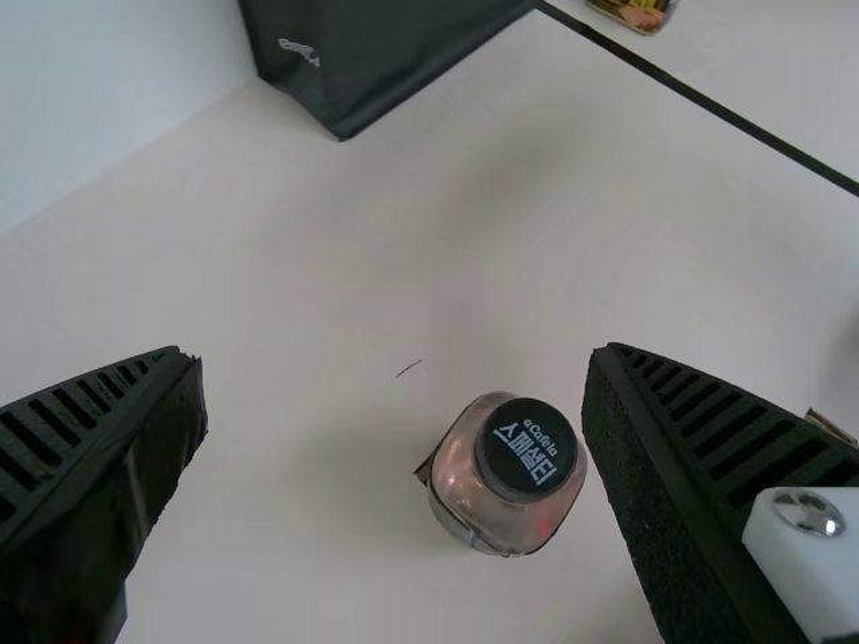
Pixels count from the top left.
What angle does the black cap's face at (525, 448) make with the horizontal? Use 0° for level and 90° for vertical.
2 degrees
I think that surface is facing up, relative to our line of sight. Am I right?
Yes
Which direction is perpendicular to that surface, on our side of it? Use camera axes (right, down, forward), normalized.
(0.03, -0.44, -0.90)
